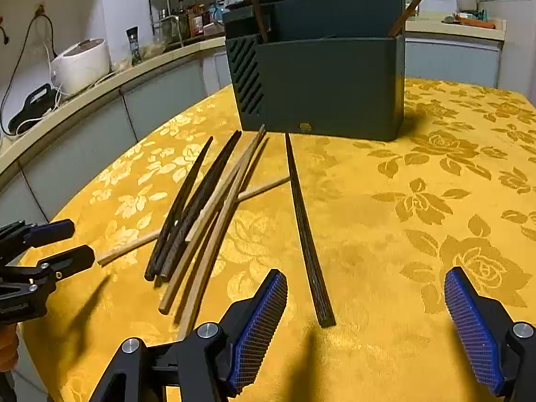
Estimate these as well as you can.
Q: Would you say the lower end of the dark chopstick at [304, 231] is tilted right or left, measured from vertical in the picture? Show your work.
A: Ends: lower [328, 327]; upper [286, 133]
Result: right
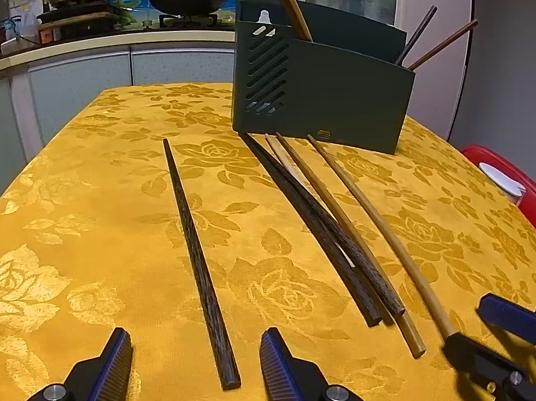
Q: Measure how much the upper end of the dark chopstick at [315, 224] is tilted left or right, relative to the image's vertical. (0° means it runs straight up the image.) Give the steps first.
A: Ends: upper [241, 131]; lower [377, 324]
Result: left by 35°
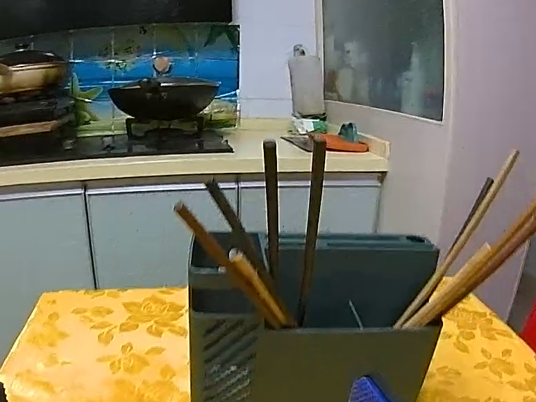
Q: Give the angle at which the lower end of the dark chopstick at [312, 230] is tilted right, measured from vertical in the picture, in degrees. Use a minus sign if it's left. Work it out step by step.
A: Ends: lower [299, 327]; upper [320, 134]
Result: -6
